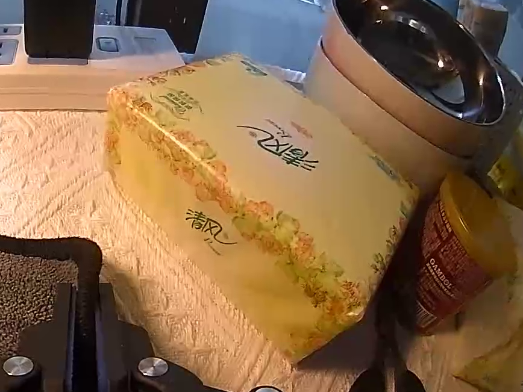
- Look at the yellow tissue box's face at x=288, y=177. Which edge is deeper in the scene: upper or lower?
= The upper edge
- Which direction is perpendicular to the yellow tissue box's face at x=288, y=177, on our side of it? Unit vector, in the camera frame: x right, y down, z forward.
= [0.37, -0.63, -0.68]
